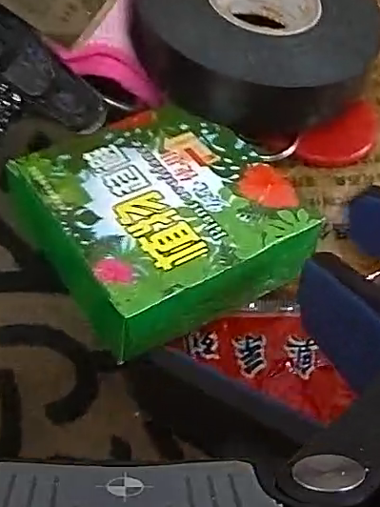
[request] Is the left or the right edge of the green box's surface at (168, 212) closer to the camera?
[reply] Left
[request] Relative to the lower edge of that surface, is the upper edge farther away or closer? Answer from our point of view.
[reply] Farther away
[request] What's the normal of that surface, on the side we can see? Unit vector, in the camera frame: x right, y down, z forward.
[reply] [0.13, -0.63, -0.77]
